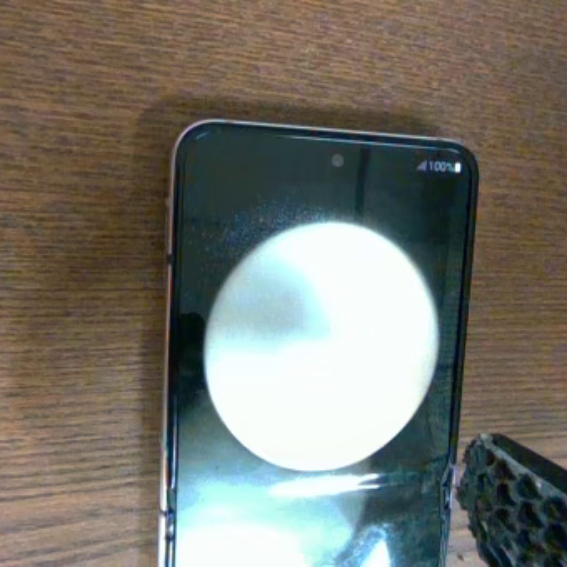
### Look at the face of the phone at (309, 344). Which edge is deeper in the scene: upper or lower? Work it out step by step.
Normal (right, down, forward): [0.32, 0.13, -0.94]
Result: The lower edge

